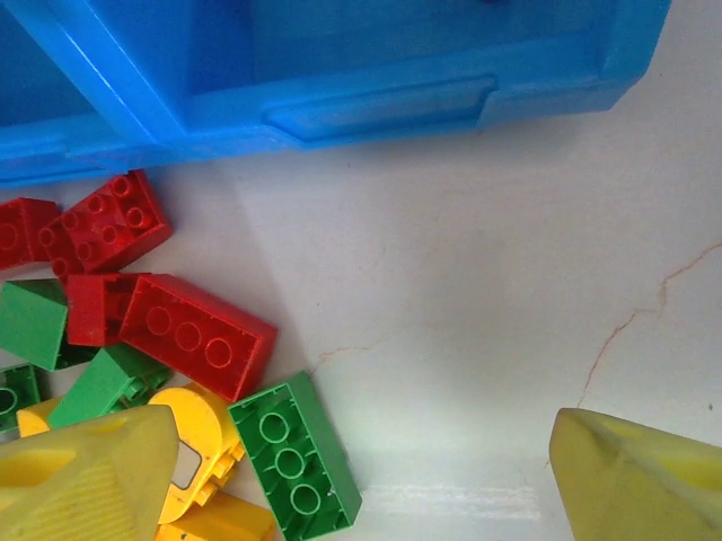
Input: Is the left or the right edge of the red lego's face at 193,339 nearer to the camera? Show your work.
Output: Normal (right, down, forward): x=-0.17, y=-0.05, z=-0.98
Result: right
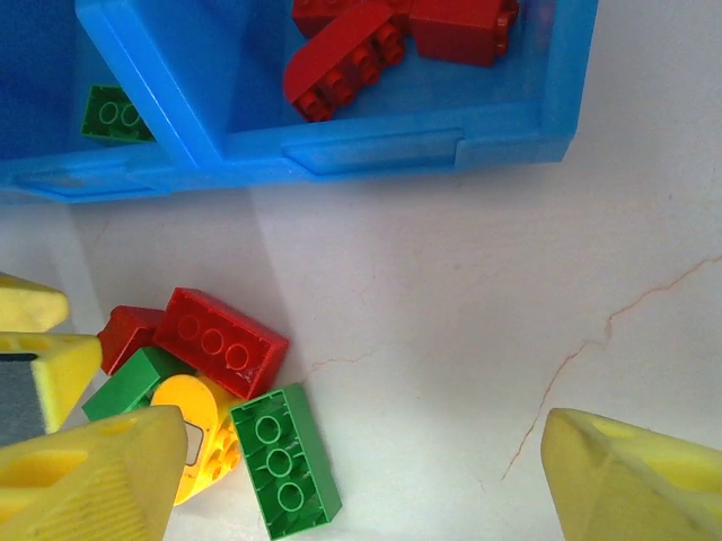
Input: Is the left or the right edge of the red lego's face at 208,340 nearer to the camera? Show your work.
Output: Normal (right, down, forward): x=-0.21, y=-0.17, z=-0.96
Result: right
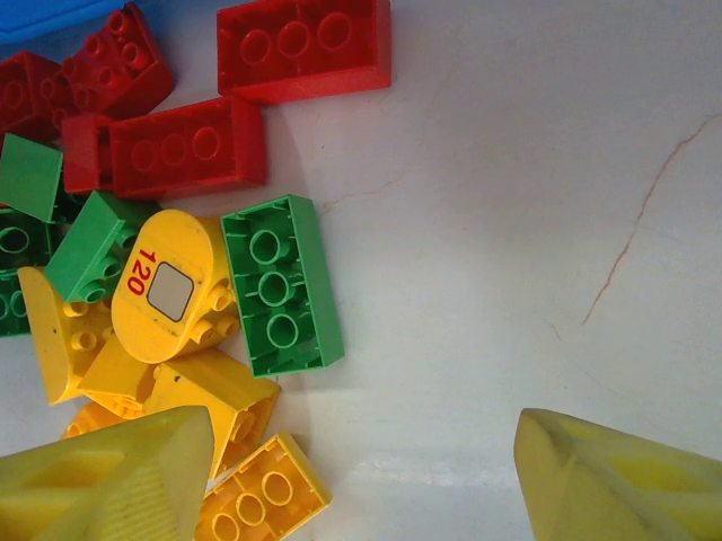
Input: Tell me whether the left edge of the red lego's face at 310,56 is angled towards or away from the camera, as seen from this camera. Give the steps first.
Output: Normal (right, down, forward): x=-0.35, y=0.00, z=-0.94
Result: away
